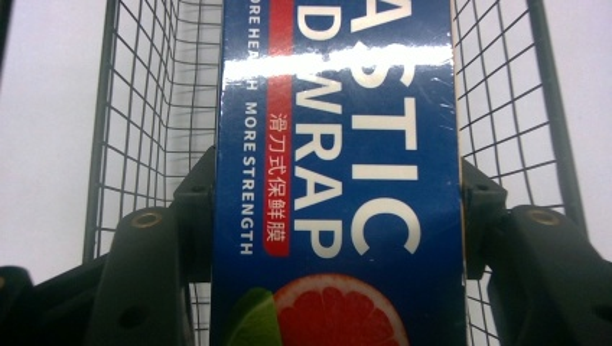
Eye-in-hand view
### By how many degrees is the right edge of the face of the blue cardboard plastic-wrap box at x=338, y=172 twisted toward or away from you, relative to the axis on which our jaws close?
3 deg away from me

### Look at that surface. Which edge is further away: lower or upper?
the upper edge

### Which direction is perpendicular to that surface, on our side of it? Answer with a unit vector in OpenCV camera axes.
x=0.05, y=-0.14, z=-0.99

